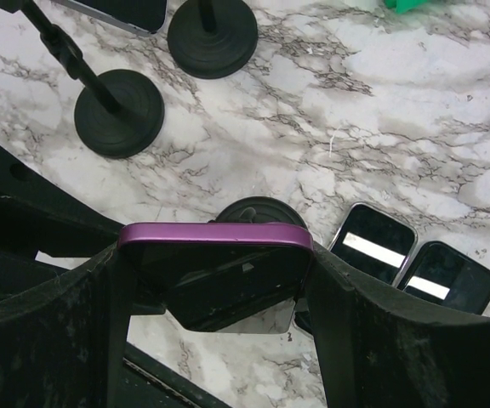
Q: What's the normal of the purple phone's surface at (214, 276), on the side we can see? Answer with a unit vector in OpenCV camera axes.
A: (-0.02, 0.81, -0.58)
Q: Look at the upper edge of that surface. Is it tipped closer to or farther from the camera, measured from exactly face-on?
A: Closer.
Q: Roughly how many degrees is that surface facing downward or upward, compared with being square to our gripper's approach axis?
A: 5° down.
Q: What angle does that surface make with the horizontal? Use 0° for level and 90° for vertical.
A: 64°.
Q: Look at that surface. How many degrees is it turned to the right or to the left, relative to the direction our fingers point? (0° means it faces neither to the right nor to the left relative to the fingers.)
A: 3° left.
